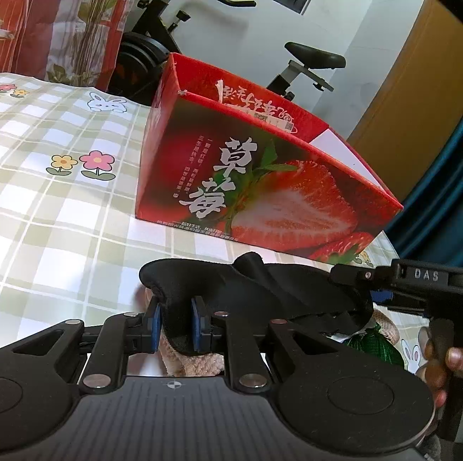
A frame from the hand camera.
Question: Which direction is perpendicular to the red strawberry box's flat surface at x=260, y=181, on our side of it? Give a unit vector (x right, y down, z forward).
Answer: x=0.16, y=0.72, z=-0.68

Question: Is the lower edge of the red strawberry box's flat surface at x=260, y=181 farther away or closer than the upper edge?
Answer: Farther away

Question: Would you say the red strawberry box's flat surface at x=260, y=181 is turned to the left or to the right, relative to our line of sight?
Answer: To the right

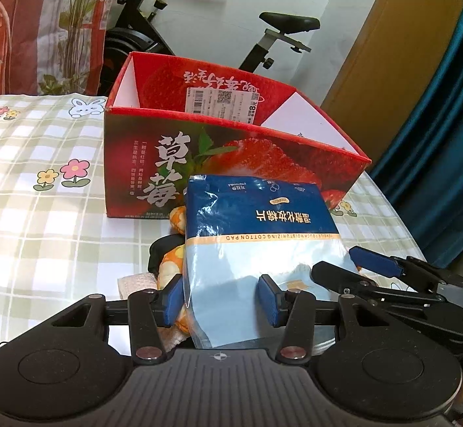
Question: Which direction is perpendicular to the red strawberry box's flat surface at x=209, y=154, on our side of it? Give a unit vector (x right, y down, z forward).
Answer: x=0.24, y=0.75, z=-0.62

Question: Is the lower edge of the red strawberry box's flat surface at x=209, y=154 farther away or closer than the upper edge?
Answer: Farther away

